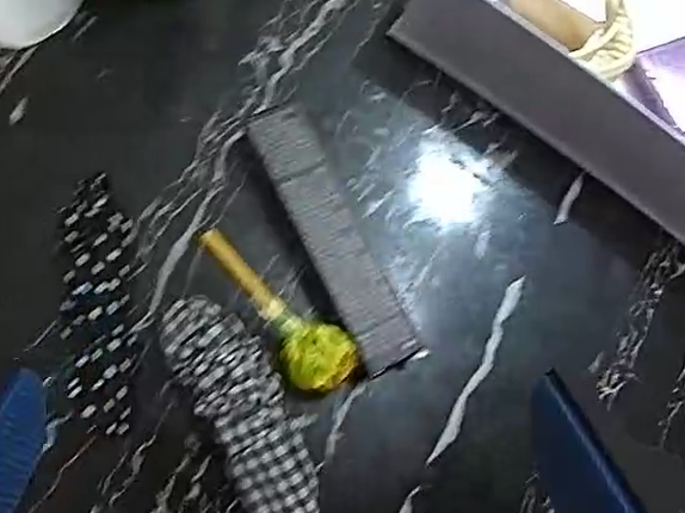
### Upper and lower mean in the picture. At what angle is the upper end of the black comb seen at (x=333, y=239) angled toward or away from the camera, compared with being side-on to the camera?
11 deg away.

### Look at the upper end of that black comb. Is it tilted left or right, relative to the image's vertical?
Left.

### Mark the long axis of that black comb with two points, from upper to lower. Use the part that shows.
(x=271, y=109) and (x=395, y=368)

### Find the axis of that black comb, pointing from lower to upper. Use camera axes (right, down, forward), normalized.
x=-0.43, y=-0.89, z=0.17

